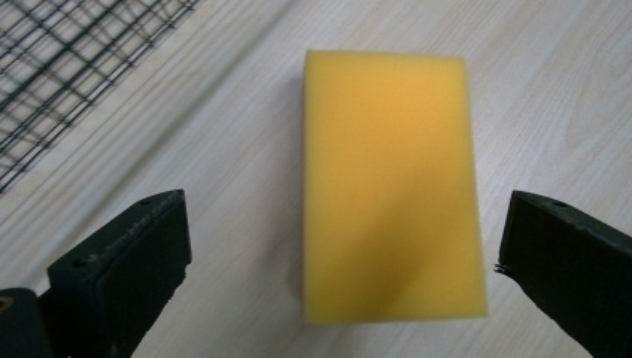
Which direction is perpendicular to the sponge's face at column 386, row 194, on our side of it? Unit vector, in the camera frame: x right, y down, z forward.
(0.09, -0.15, -0.98)
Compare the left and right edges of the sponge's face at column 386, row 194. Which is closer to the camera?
Left.
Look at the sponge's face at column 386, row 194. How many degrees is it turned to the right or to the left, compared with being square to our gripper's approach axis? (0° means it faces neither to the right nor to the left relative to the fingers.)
6 deg right.
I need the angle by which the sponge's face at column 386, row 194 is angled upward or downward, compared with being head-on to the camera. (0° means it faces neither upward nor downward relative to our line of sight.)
6 deg up.
